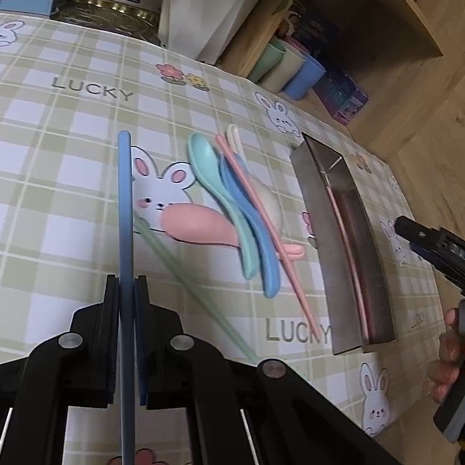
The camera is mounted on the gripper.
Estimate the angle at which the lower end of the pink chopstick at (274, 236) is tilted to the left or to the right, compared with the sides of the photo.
right by 26°
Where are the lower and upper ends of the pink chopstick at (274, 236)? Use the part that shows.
(319, 342) and (217, 135)
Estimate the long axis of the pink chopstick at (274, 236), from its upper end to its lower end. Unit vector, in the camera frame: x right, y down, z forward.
x=0.47, y=0.88, z=0.00
